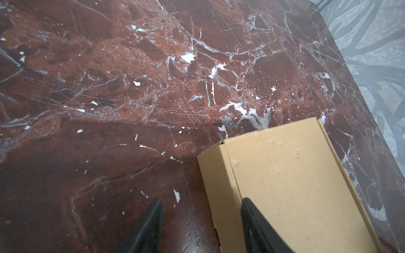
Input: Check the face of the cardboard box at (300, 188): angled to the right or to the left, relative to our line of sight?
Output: To the right.
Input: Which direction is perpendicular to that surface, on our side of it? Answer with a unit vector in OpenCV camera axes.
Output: (0.41, -0.29, -0.86)
